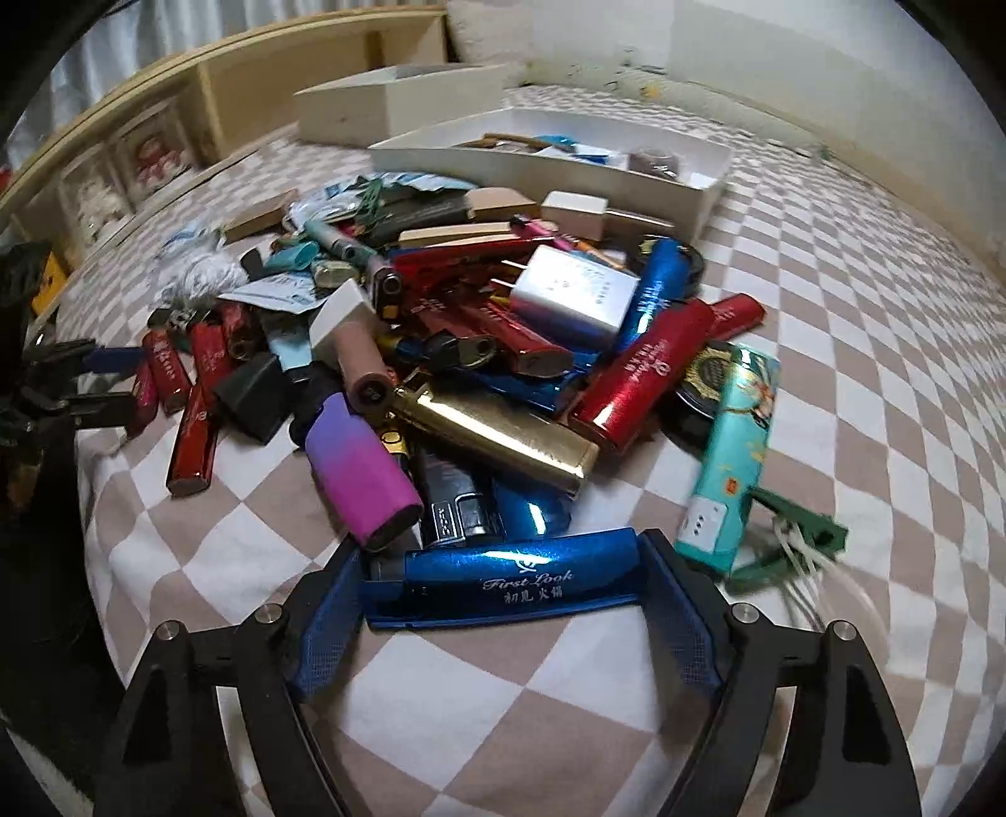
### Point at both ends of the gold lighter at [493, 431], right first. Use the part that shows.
[592, 471] and [395, 390]

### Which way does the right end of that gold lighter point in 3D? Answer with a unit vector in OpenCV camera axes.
x=0.88, y=0.35, z=-0.31

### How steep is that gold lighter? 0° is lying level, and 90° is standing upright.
0 degrees

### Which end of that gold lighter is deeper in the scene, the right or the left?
left

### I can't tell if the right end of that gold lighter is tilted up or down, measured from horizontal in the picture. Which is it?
down

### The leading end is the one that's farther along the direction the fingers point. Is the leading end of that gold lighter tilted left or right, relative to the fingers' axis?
left

